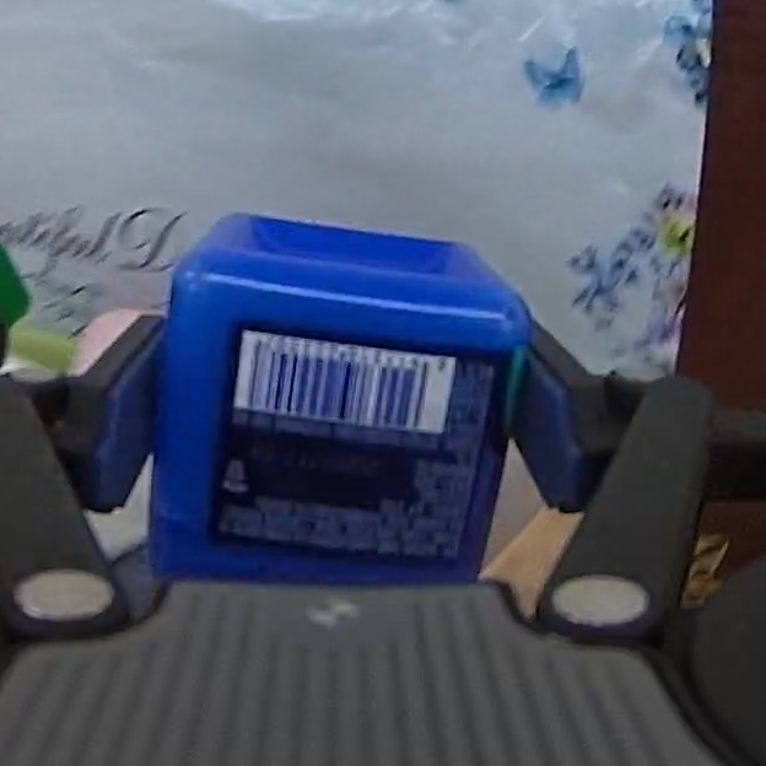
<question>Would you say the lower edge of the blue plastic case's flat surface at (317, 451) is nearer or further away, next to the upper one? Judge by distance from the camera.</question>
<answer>Further away</answer>
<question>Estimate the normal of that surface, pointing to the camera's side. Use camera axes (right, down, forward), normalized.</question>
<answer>(0.09, 0.27, -0.96)</answer>
